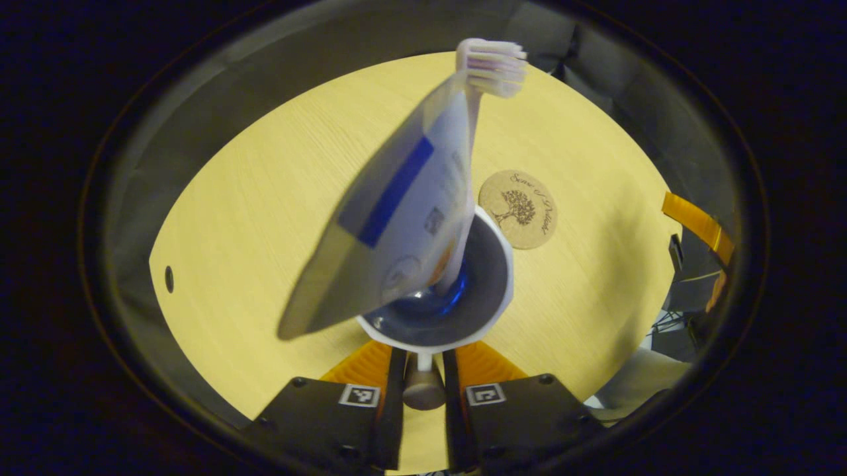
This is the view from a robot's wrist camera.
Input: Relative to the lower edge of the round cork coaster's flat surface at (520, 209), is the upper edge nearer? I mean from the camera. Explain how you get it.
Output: Normal (right, down, forward): [0.03, -0.23, -0.97]
Result: No.
